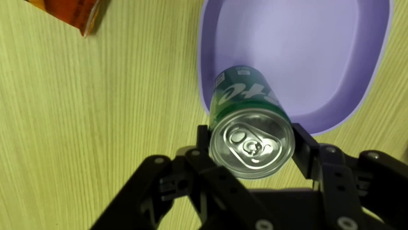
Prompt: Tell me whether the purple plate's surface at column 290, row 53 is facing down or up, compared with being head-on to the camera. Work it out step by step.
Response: Normal (right, down, forward): [0.02, 0.43, -0.90]
Result: down

